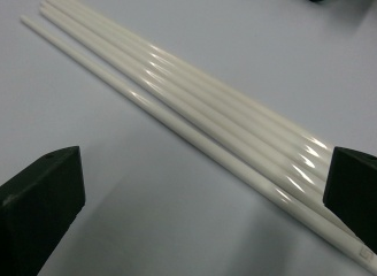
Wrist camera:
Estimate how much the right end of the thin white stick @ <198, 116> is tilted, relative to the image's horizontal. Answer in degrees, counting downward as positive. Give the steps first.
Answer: Ends: right <354, 229>; left <43, 5>
Result: 36
